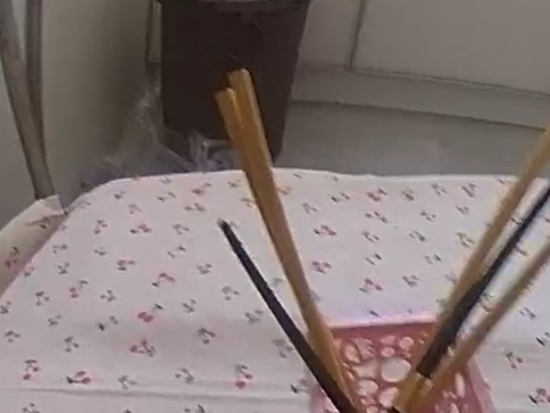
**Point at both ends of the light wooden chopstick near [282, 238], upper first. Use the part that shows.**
[229, 73] and [348, 400]

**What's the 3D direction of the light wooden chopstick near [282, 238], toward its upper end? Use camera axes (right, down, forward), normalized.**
[-0.37, -0.93, -0.06]

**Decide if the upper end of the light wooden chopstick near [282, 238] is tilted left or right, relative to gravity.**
Left

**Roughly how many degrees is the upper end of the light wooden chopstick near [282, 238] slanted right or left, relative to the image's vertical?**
20° left

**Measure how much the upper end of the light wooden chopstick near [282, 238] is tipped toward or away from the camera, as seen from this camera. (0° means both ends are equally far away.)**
7° toward the camera

